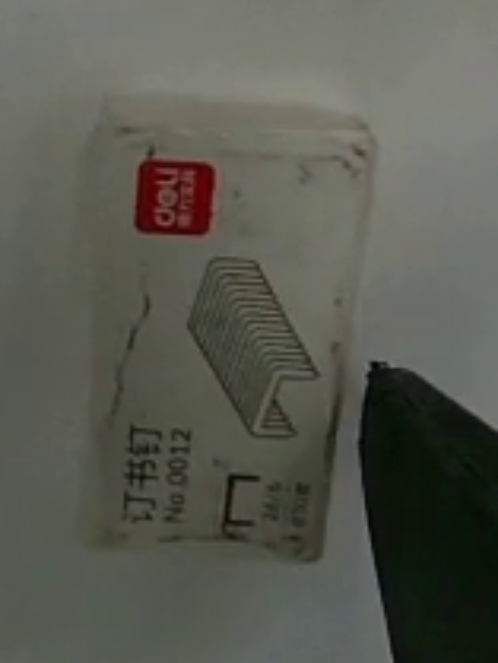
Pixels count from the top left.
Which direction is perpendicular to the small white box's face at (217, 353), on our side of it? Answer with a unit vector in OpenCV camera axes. (0.06, 0.36, -0.93)
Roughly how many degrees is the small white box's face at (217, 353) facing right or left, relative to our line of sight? 2 deg right
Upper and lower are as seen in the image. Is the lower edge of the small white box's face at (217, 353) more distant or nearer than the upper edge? More distant
